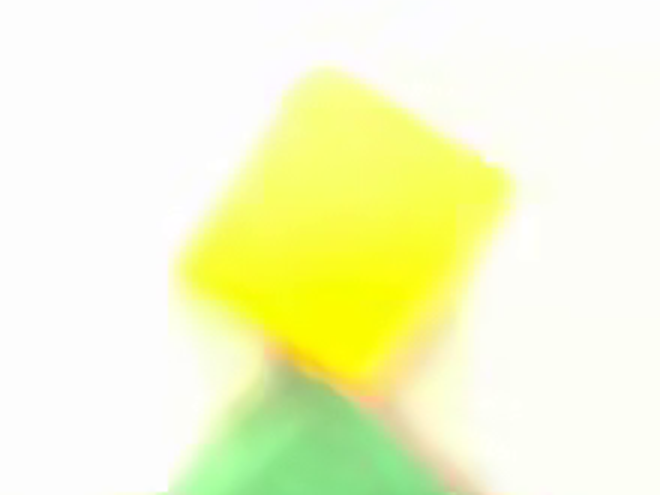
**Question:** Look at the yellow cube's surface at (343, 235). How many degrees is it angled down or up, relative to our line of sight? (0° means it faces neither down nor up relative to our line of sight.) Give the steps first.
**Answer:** Normal (right, down, forward): [0.11, 0.01, -0.99]
Result: 0°

